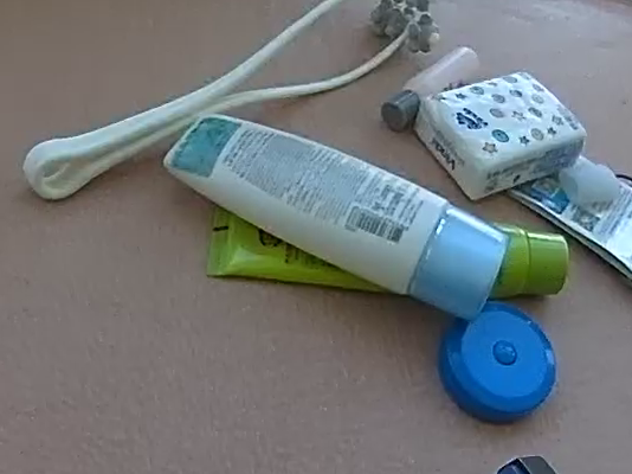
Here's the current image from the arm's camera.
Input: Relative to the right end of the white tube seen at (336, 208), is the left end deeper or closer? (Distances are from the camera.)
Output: Deeper.
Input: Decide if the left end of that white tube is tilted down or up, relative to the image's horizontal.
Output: Up.
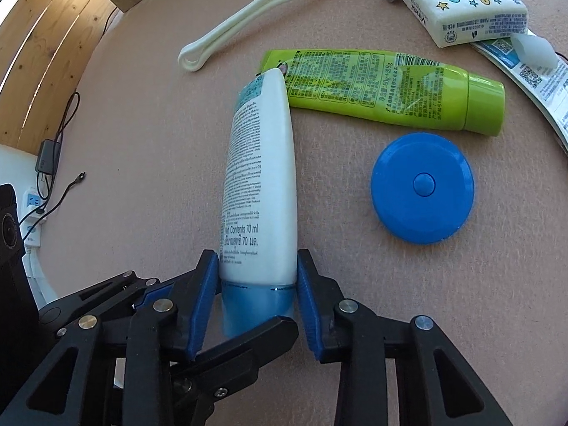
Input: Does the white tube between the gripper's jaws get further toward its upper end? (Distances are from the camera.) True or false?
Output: True.
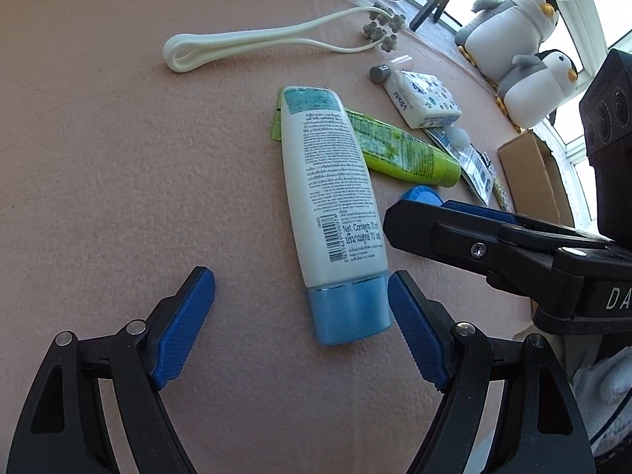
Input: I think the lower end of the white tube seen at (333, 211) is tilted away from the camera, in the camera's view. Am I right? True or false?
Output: False.
